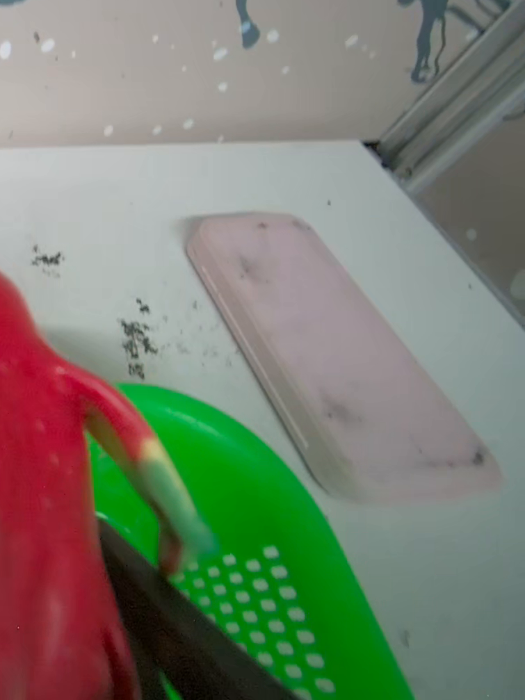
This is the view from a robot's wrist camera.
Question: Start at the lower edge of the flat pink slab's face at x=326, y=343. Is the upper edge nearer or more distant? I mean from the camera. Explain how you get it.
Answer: Normal (right, down, forward): (0.50, -0.49, -0.71)
Result: more distant

